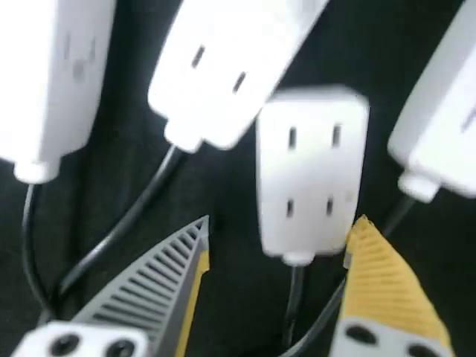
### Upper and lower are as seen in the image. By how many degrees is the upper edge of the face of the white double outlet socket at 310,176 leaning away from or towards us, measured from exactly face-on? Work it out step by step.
Normal (right, down, forward): (0.05, 0.41, -0.91)
Result: towards by 24°

